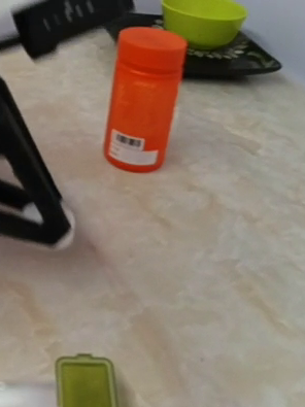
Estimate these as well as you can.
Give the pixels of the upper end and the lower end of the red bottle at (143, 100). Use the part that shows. (154, 28) and (131, 171)
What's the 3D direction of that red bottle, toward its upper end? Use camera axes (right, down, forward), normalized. (0.18, -0.81, -0.55)
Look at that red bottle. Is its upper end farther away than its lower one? no
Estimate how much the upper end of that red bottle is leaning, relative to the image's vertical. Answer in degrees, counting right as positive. 9
